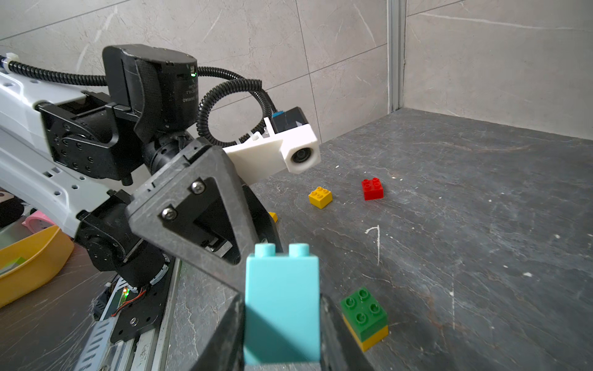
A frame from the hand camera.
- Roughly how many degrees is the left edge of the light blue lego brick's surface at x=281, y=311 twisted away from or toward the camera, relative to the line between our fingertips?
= Toward the camera by 1 deg
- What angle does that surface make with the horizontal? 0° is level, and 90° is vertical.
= 48 deg
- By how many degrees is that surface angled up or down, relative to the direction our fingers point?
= Up by 39 deg
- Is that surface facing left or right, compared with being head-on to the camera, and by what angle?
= 0 deg
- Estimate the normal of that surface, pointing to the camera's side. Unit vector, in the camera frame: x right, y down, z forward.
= (0.07, -0.22, -0.97)
